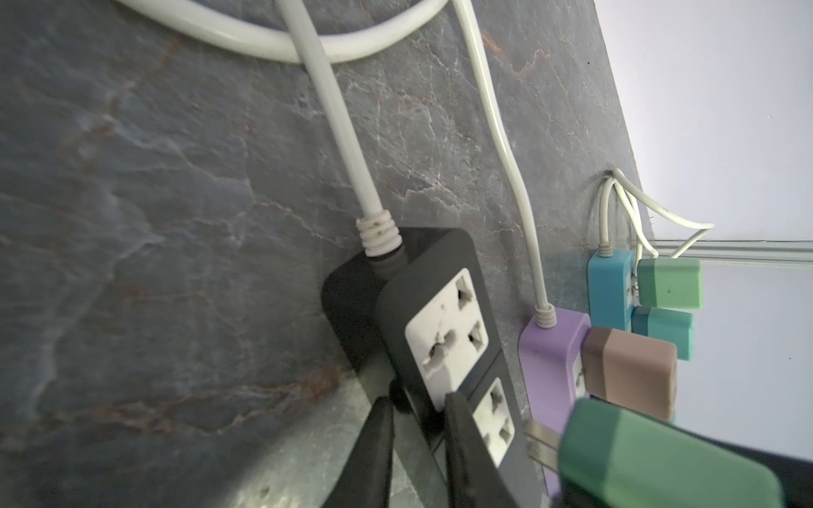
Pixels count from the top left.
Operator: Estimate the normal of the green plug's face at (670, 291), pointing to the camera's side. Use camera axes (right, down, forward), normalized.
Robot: [-0.67, 0.34, -0.66]
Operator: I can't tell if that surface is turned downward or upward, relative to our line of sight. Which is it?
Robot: Downward
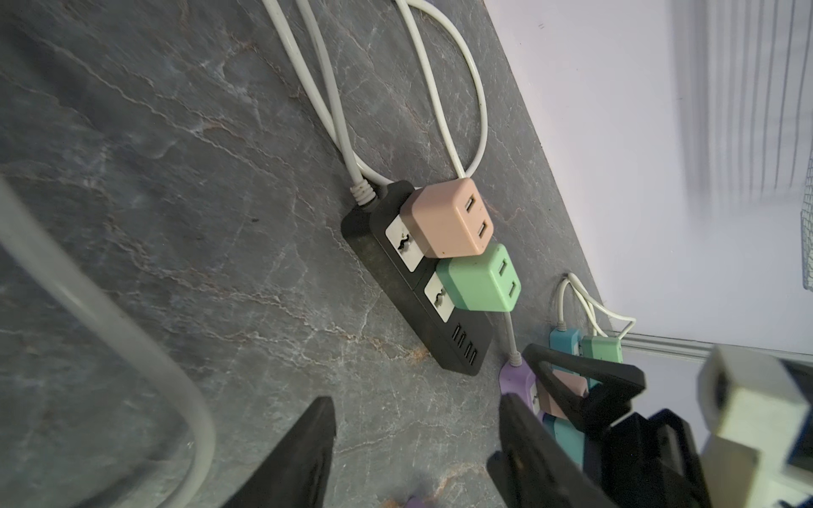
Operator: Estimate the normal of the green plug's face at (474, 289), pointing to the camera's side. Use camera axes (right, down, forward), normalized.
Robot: [-0.53, 0.65, -0.54]
